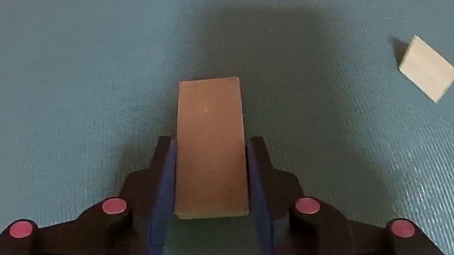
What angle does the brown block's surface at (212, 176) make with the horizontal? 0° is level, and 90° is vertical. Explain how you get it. Normal (right, down, forward): x=-0.06, y=-0.38, z=-0.92
Up: x=-0.03, y=-0.48, z=-0.88
Result: 7 degrees
